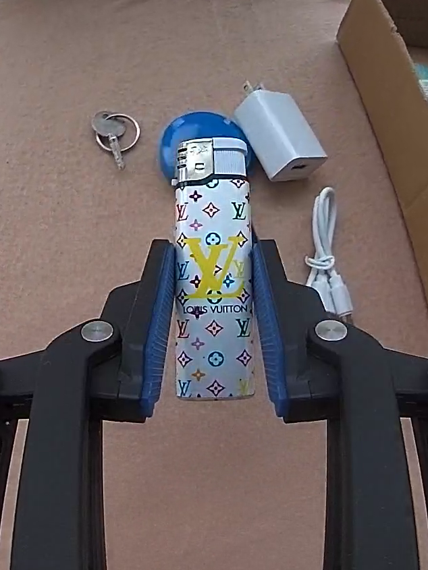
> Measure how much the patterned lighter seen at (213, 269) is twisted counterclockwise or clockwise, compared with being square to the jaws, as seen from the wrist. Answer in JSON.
{"direction": "counterclockwise", "degrees": 2}
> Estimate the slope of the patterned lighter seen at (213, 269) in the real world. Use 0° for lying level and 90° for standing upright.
12 degrees
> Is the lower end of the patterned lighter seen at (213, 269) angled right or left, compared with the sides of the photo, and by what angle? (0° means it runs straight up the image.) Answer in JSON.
{"direction": "right", "degrees": 1}
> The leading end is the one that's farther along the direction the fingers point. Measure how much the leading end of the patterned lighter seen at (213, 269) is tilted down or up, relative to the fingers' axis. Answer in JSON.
{"direction": "up", "degrees": 53}
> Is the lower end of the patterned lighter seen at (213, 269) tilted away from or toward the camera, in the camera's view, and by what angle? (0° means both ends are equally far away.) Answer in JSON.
{"direction": "toward", "degrees": 5}
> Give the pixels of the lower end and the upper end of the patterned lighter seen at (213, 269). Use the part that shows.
(217, 399) and (210, 138)
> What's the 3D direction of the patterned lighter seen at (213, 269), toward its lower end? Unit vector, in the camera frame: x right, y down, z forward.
[0.02, 1.00, -0.04]
